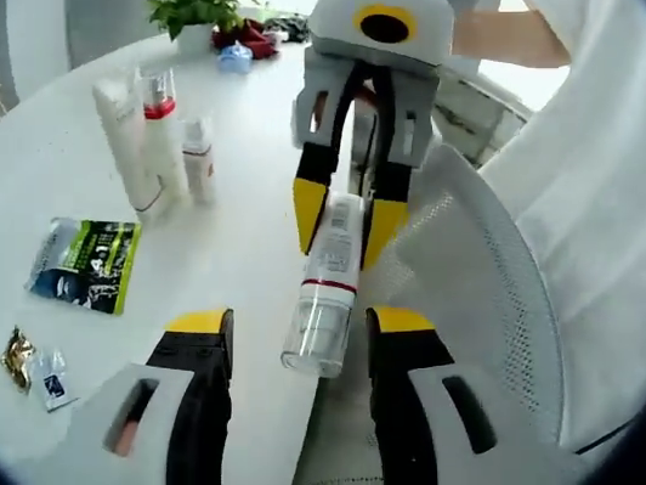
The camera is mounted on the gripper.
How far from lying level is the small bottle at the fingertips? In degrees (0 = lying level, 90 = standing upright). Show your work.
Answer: Ends: upper (347, 193); lower (309, 374)
Axis, lower to upper (right, down, forward): x=0.17, y=-0.72, z=0.67
Up: x=0.25, y=-0.58, z=-0.78
Result: 4 deg.
